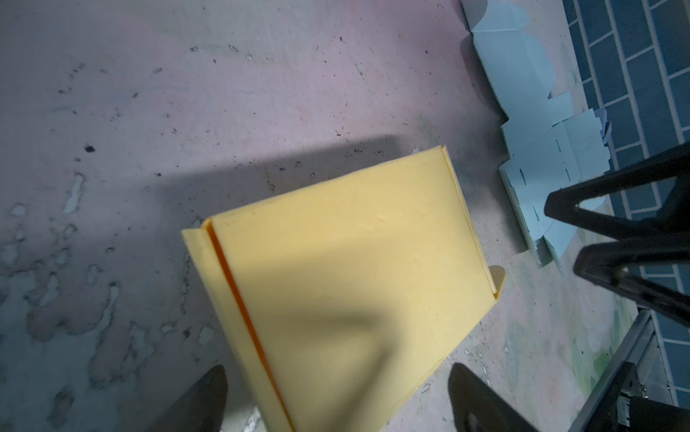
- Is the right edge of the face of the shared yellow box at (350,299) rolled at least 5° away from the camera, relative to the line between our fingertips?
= yes
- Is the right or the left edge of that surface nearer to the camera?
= left
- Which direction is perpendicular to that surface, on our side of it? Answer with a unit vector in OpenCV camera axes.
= [0.54, -0.24, -0.81]
